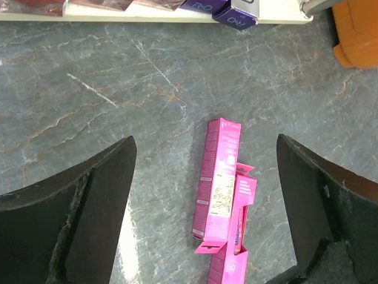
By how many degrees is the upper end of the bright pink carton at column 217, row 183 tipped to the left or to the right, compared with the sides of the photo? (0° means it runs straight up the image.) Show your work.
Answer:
Ends: upper column 225, row 118; lower column 207, row 254
Result: 7 degrees right
